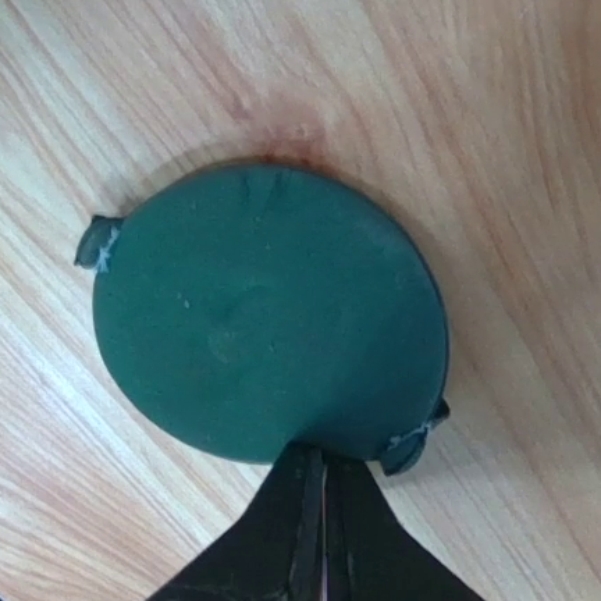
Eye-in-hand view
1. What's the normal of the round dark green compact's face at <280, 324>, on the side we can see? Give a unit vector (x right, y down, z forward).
x=-0.21, y=0.44, z=-0.87
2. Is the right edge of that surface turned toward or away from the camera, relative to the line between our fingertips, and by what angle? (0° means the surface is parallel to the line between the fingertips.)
toward the camera by 10 degrees
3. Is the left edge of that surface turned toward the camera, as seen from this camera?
no
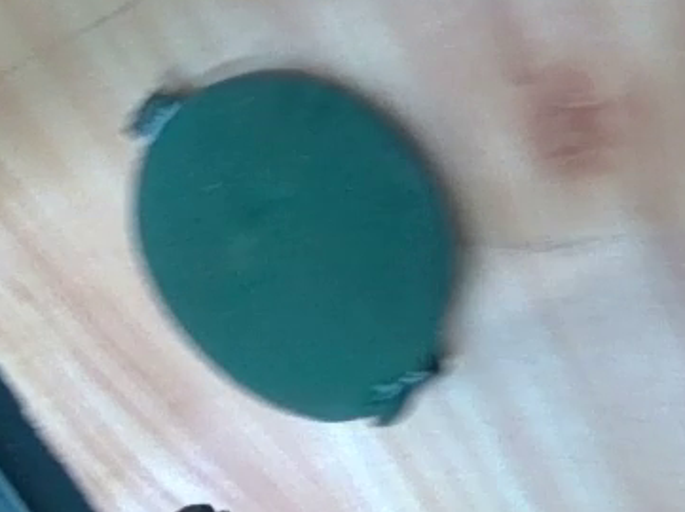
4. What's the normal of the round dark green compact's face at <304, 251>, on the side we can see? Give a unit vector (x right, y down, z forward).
x=-0.41, y=0.35, z=-0.84
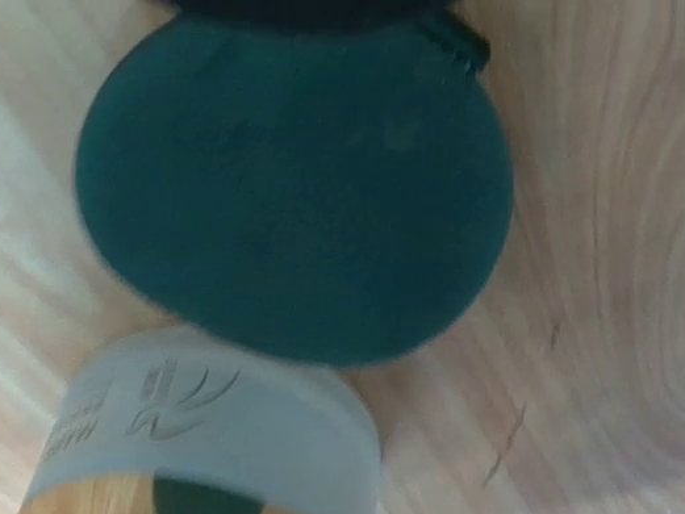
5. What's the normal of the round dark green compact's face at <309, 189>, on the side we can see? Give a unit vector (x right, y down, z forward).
x=0.02, y=0.60, z=-0.80
